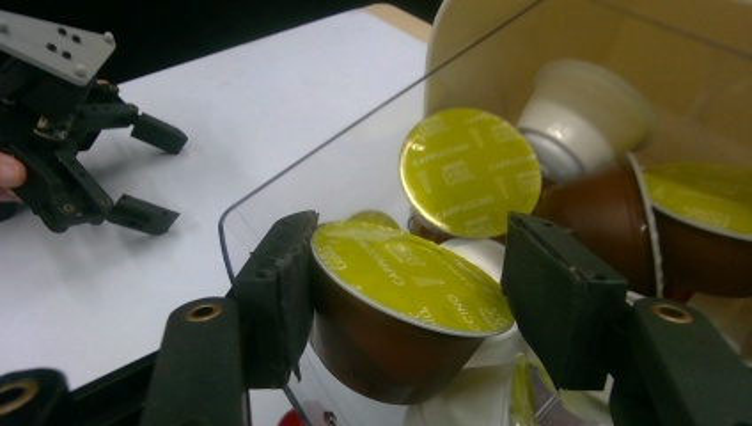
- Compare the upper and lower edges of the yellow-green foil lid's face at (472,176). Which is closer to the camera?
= lower
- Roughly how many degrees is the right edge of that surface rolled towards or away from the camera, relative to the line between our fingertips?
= away by 1 degree
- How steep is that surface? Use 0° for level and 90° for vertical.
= 22 degrees
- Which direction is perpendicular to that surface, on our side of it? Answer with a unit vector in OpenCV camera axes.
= [0.02, -0.30, -0.95]
